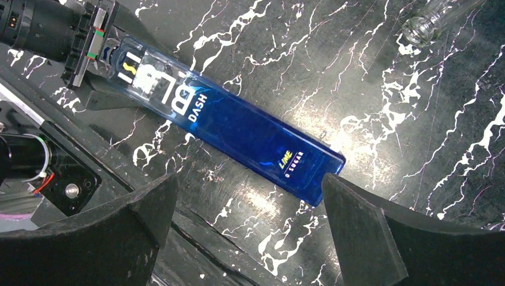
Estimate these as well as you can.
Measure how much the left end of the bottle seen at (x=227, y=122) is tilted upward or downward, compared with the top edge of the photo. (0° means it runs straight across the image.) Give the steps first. Ends: left (x=111, y=52); right (x=331, y=186)
Result: 31 degrees upward
